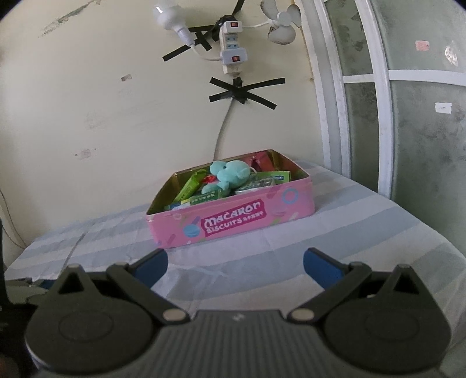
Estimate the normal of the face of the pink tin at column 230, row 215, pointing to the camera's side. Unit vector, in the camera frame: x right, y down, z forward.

(0.07, 0.32, -0.95)

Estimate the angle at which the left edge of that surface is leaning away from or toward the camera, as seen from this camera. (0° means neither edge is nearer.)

4° toward the camera

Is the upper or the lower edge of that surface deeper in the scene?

the lower edge

